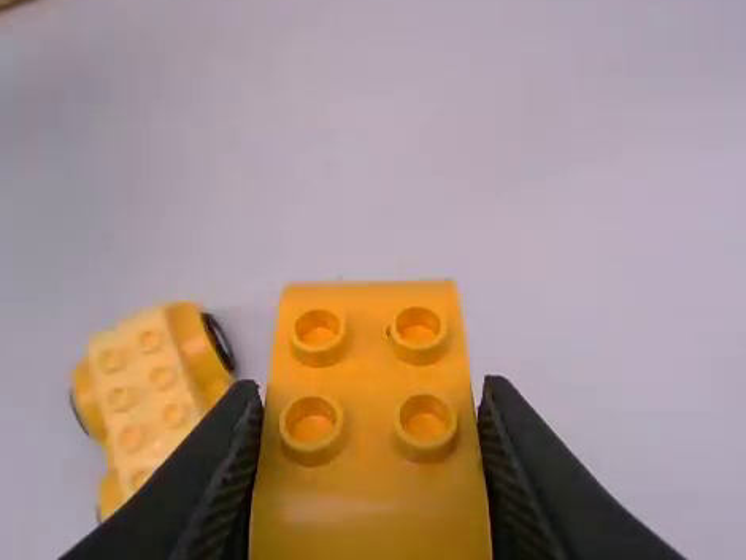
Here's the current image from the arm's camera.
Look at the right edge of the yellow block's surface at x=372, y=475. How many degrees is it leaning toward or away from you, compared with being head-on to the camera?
0 degrees
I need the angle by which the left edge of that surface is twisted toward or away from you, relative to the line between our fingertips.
0 degrees
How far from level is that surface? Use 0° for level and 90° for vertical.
12 degrees
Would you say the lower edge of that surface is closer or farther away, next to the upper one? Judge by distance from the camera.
Closer
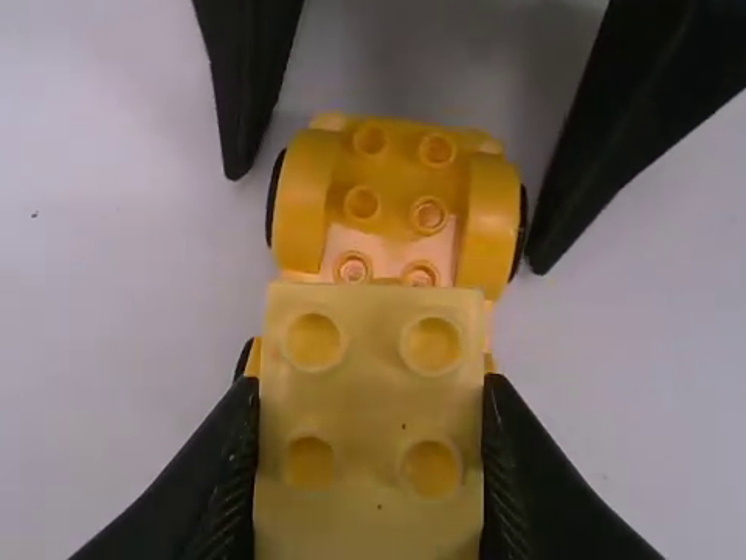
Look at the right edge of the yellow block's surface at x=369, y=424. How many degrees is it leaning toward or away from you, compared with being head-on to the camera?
Away from me by 1 degree
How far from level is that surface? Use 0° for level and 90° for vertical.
3 degrees
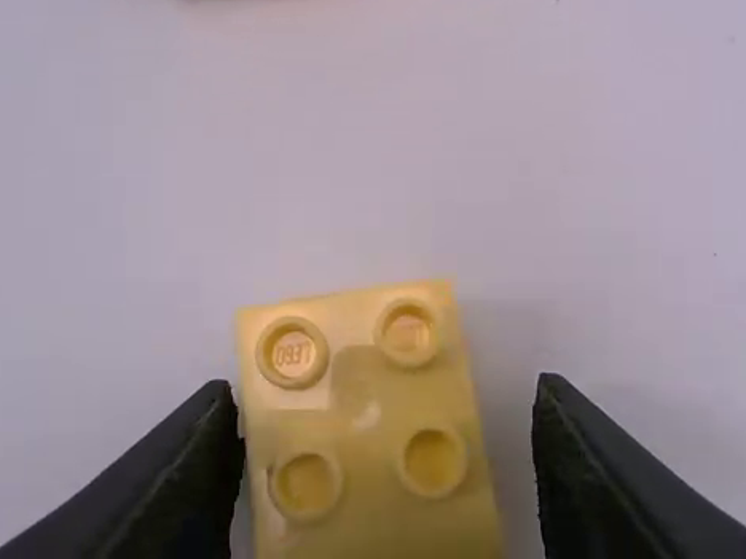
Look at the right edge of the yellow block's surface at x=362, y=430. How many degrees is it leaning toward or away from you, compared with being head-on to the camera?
Toward me by 1 degree
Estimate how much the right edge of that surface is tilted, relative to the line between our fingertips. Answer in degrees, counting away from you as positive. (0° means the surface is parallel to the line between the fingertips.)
1
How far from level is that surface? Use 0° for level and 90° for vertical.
2 degrees
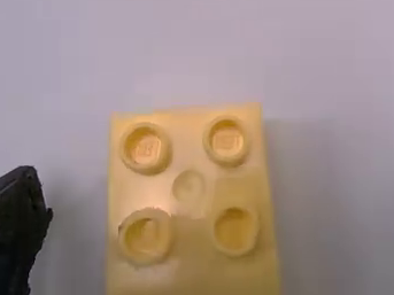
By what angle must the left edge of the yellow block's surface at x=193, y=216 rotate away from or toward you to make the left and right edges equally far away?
Turn it toward me by 1 degree
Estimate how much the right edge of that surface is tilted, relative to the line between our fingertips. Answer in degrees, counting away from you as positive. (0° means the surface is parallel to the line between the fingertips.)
6
